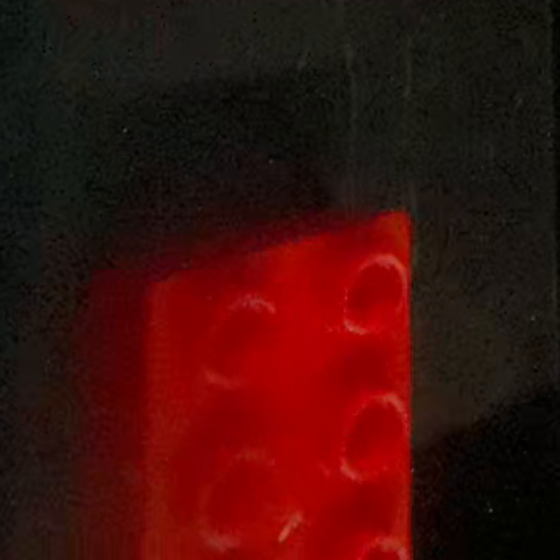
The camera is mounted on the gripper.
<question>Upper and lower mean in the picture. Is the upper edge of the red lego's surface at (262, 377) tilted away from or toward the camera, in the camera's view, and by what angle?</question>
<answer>7° toward</answer>
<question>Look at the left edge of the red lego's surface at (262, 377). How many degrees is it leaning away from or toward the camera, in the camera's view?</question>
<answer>17° toward</answer>
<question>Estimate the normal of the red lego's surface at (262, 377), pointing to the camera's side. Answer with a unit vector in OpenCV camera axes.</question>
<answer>(0.29, 0.07, -0.95)</answer>
